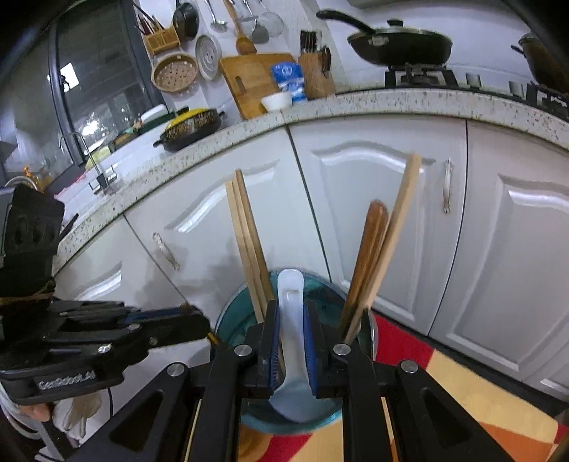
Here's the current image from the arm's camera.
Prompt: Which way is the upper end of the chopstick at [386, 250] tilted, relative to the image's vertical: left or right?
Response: Right

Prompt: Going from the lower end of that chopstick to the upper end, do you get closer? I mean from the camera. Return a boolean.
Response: True

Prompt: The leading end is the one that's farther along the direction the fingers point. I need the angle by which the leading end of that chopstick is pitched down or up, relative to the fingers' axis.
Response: 73° down

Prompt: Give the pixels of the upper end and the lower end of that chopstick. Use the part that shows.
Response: [416, 154] and [344, 342]

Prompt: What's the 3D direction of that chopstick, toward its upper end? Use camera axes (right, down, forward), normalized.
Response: (0.12, -0.89, -0.44)

